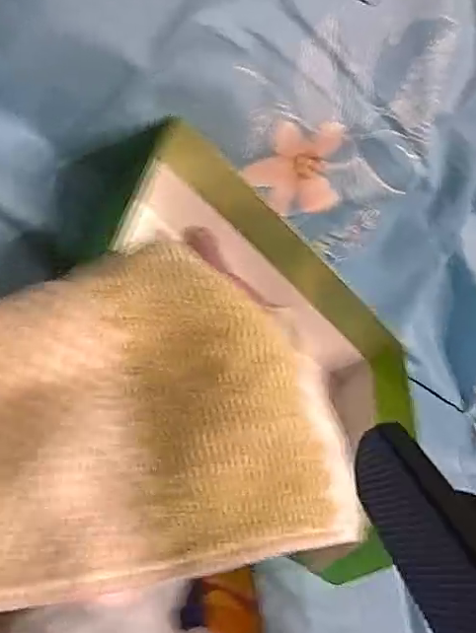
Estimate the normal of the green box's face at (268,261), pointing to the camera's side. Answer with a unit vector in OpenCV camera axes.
[-0.05, 0.61, -0.79]
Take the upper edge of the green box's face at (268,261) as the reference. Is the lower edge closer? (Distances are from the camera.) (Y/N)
N
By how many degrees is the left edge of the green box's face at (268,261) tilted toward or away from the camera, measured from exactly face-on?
0 degrees
